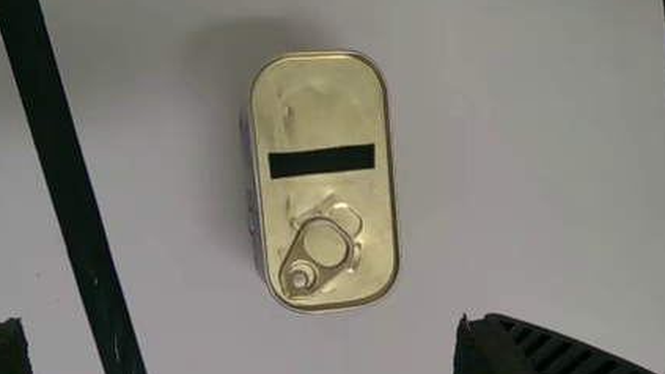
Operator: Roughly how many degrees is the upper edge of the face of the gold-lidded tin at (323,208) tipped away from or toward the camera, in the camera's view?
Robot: 2 degrees away
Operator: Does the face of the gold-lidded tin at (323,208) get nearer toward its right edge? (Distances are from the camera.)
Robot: No
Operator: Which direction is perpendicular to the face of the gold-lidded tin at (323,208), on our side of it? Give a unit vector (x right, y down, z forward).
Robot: [0.25, -0.06, -0.97]
